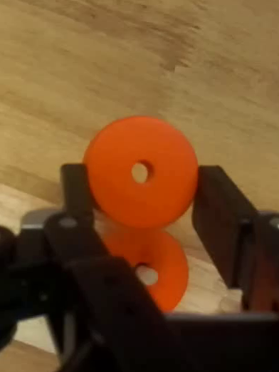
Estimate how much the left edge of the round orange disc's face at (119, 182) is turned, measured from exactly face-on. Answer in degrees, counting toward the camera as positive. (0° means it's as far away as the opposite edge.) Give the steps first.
Normal (right, down, forward): (0.15, -0.09, -0.98)
Result: 7
